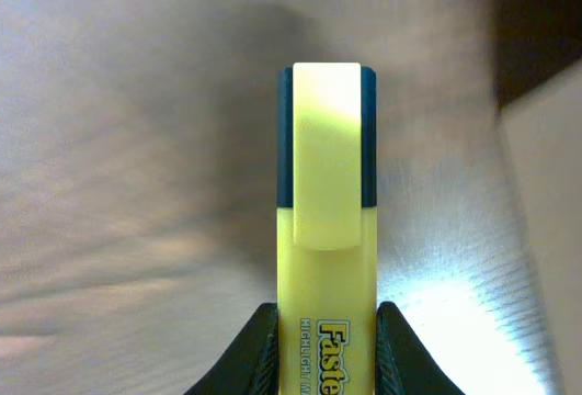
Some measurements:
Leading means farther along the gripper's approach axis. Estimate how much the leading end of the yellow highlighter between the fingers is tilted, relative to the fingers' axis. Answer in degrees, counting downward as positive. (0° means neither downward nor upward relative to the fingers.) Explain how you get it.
Ends: upper (321, 62); lower (331, 394)
Axis, lower to upper (right, down, forward): x=-0.04, y=-1.00, z=-0.03
Fingers: x=0.08, y=-0.44, z=0.90
Result: -66

